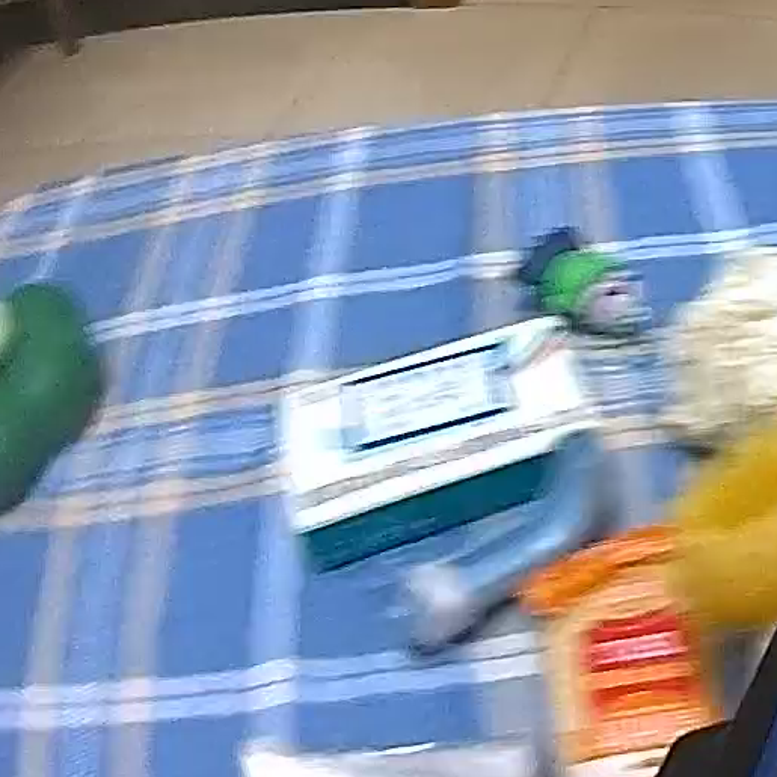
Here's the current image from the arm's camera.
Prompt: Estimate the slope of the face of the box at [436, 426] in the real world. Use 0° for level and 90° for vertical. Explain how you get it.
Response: Normal (right, down, forward): (-0.24, -0.66, -0.71)
Up: (-0.26, -0.69, -0.68)
Result: 2°

